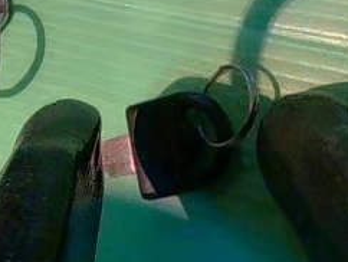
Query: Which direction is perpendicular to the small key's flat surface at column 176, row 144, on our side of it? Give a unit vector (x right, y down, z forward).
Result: (0.02, -0.08, -1.00)
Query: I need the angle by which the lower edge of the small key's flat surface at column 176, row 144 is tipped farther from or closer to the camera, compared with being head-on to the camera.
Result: closer by 3 degrees
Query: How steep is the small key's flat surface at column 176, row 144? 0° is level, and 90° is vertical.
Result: 30 degrees
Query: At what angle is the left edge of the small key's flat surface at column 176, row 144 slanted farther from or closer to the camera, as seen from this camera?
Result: closer by 2 degrees
